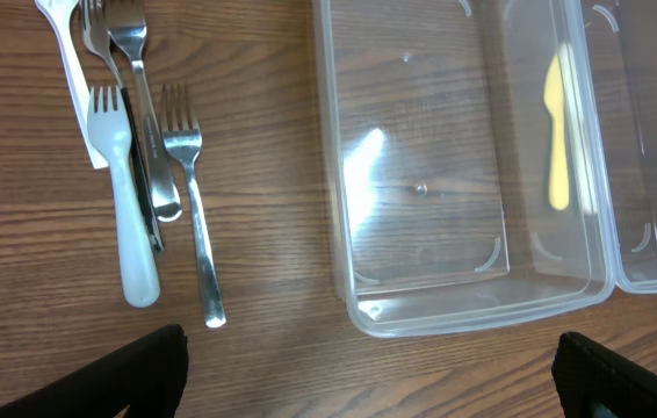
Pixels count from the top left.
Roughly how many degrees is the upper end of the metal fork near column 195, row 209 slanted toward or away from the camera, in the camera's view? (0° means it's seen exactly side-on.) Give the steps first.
Ends: upper column 174, row 86; lower column 217, row 326
Axis, lower to upper (right, down, forward): (-0.19, -0.98, 0.07)
Result: Away from the camera by 8°.
